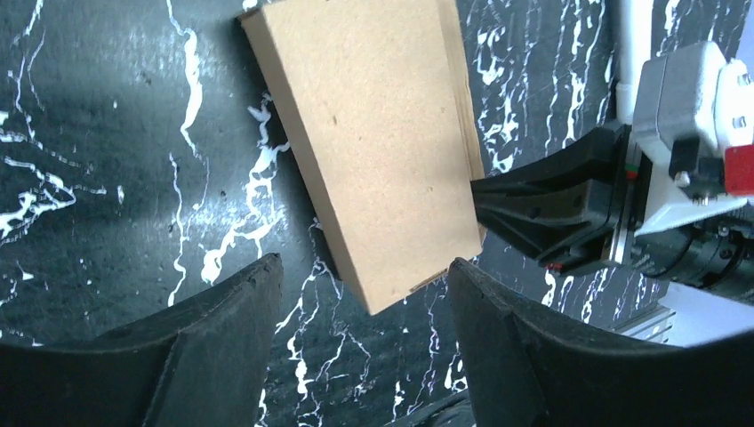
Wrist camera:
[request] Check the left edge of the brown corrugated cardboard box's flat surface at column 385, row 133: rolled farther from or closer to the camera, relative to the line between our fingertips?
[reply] closer to the camera
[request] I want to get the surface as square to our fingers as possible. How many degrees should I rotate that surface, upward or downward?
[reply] turn it downward by 31°
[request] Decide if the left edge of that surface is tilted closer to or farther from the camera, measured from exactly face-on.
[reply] closer to the camera
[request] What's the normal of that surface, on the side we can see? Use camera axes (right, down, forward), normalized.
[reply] x=0.48, y=0.29, z=-0.83
